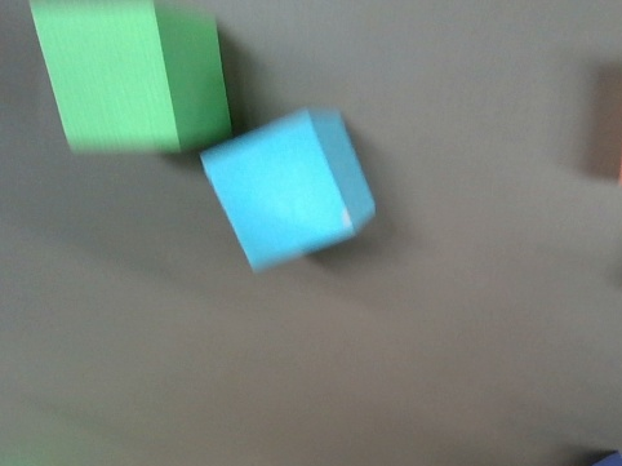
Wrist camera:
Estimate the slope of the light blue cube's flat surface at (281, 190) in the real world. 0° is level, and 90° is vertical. 1 deg
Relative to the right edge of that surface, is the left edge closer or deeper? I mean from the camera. deeper
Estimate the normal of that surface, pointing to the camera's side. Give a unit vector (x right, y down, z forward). (-0.29, 0.22, -0.93)
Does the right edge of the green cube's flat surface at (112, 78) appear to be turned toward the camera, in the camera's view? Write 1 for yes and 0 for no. 1
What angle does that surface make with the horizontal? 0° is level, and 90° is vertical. 1 deg
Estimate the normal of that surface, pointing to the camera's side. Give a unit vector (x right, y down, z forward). (-0.30, 0.23, -0.93)
